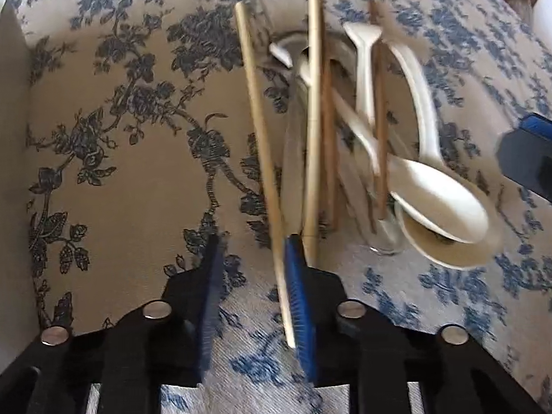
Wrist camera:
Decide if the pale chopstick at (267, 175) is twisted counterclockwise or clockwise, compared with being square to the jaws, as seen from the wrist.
Counterclockwise
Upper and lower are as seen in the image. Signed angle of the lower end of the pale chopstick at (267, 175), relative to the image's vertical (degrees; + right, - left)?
9
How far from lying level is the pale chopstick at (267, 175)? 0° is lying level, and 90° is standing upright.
1°
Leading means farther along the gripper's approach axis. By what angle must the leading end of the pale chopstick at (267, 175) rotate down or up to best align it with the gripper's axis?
Turn it 46° down
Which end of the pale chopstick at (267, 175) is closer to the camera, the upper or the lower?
Lower
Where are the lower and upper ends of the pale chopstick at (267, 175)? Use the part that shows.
(292, 348) and (240, 2)
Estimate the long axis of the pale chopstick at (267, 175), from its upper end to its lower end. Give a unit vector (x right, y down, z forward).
[0.14, 0.93, -0.35]
